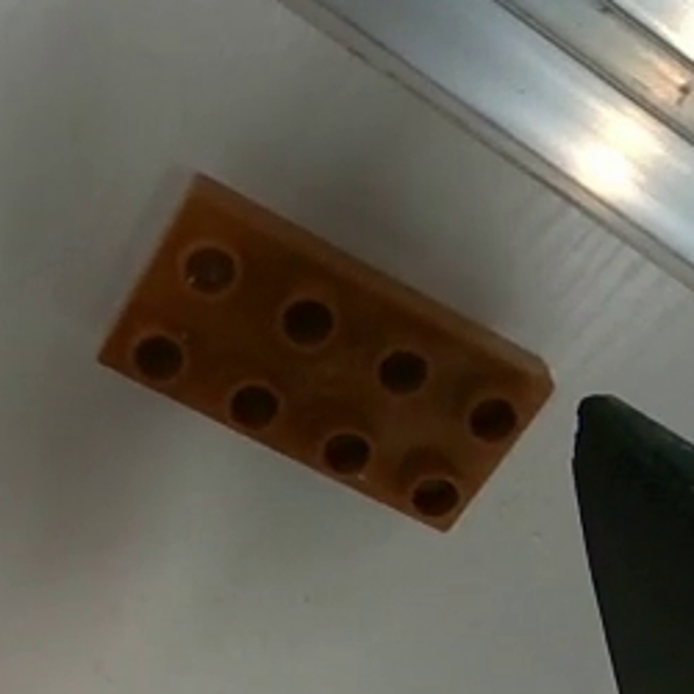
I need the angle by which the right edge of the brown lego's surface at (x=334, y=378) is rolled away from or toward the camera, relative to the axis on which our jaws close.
3° away
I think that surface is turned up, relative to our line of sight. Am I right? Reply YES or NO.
NO
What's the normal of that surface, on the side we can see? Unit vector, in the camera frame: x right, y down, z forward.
x=0.07, y=0.39, z=-0.92
